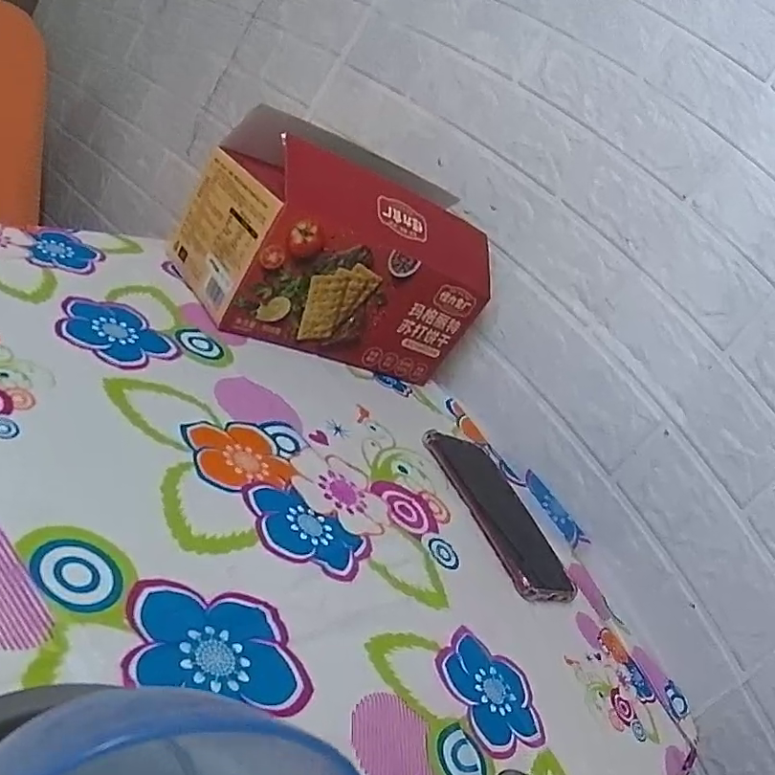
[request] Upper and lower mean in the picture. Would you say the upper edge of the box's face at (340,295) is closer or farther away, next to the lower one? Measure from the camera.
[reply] Closer
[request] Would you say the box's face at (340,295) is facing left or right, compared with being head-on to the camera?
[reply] Right
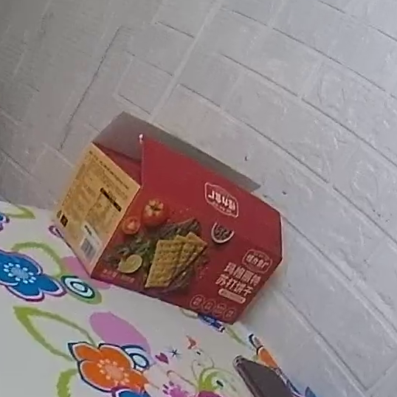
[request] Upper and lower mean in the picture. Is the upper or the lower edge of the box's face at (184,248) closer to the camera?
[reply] Upper
